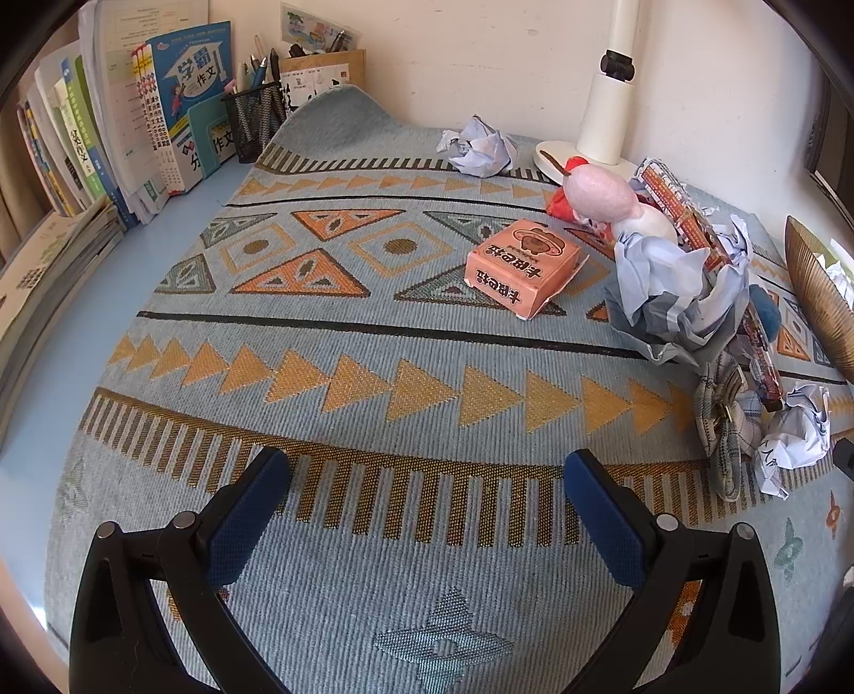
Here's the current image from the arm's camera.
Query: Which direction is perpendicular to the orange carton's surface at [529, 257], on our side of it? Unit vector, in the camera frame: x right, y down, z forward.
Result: x=0.01, y=-0.59, z=-0.81
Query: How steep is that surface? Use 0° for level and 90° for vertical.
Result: 1°.
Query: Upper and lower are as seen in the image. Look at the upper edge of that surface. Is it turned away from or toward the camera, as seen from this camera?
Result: Away.
